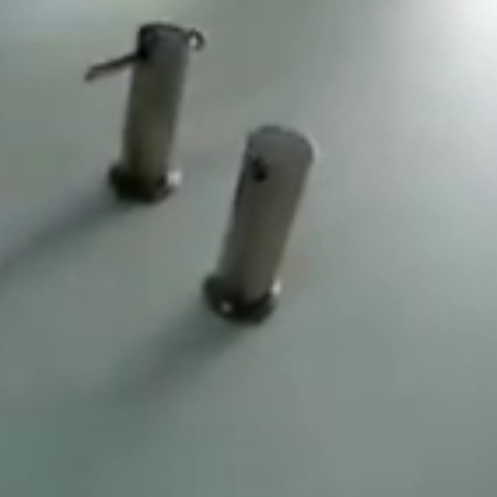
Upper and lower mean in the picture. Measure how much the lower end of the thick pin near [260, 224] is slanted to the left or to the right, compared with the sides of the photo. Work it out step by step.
Ends: lower [233, 319]; upper [286, 128]
Result: 15° to the left

